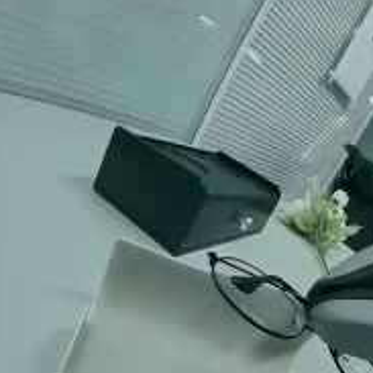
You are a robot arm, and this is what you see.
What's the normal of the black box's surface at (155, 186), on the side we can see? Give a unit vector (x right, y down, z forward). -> [-0.54, -0.05, -0.84]
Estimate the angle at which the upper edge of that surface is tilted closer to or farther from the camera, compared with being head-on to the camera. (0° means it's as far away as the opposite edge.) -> farther by 3 degrees
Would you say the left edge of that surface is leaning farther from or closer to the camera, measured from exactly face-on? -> farther
